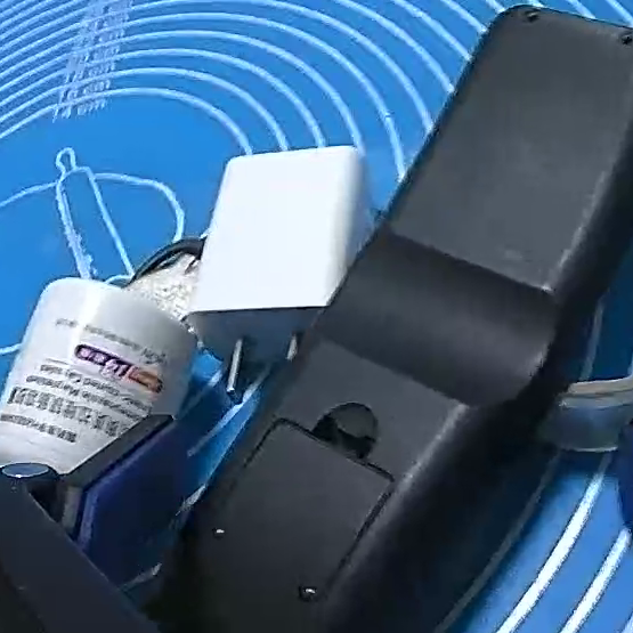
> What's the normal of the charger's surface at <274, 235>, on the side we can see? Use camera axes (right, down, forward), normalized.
(-0.25, -0.56, -0.79)
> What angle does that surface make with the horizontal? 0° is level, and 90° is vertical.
2°
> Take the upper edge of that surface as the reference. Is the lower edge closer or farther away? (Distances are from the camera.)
closer
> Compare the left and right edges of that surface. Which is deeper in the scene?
left
